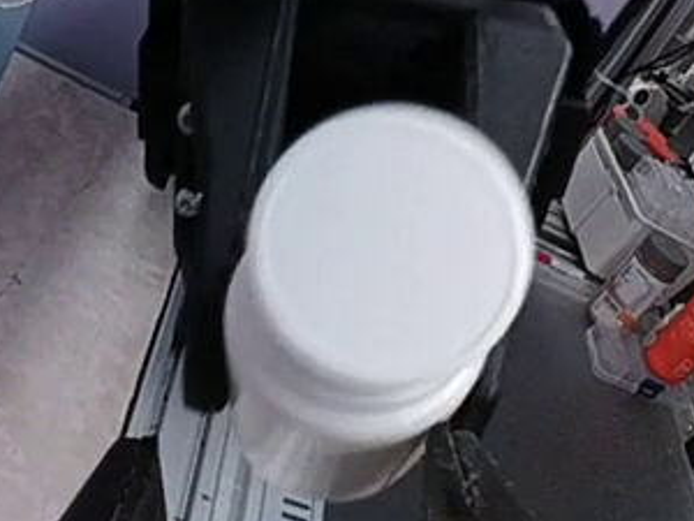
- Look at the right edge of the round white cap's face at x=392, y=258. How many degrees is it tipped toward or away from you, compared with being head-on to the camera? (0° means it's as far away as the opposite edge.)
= 8° away
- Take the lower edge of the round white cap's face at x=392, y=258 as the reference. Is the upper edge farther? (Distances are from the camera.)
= Yes
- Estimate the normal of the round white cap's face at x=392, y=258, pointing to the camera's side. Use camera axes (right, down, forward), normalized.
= (0.08, -0.15, -0.99)
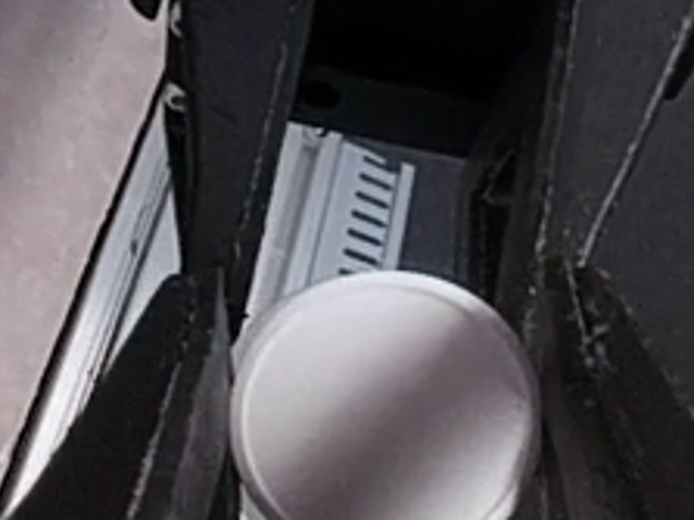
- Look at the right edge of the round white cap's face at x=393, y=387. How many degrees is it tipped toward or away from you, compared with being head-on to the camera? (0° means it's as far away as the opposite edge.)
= 5° away
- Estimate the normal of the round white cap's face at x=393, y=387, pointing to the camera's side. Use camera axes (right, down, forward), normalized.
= (0.04, -0.21, -0.98)
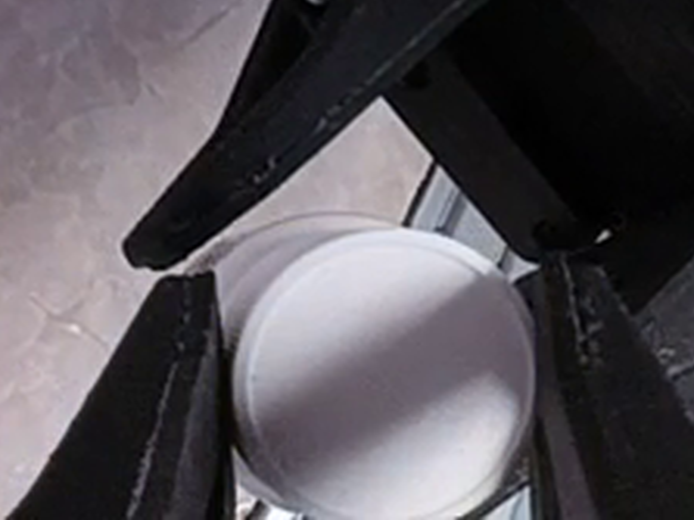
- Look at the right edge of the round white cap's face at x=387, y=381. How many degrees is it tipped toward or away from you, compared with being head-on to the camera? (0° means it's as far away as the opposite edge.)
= 9° away
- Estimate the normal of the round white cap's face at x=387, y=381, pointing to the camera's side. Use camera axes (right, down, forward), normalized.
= (0.13, -0.08, -0.99)
